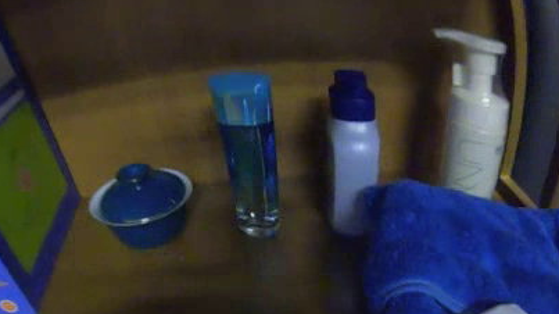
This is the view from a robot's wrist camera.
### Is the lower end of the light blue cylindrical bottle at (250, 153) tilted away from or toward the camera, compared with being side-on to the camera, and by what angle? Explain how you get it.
Ends: lower (260, 236); upper (236, 72)
Axis, upper to lower (right, down, forward): (0.04, 0.84, 0.55)
Result: away from the camera by 34°

